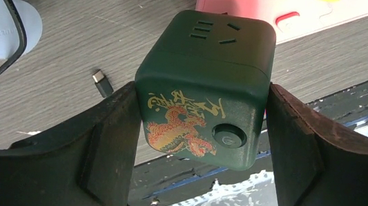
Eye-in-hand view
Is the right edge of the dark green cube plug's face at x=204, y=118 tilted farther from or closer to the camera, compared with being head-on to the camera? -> closer
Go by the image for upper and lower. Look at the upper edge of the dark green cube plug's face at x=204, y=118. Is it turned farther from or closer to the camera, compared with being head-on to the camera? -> closer
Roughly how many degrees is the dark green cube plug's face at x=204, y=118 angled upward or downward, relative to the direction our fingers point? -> 17° up
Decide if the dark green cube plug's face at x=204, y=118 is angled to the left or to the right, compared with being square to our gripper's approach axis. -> left
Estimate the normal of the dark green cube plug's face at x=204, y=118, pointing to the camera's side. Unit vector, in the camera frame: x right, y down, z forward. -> x=-0.29, y=0.65, z=-0.70
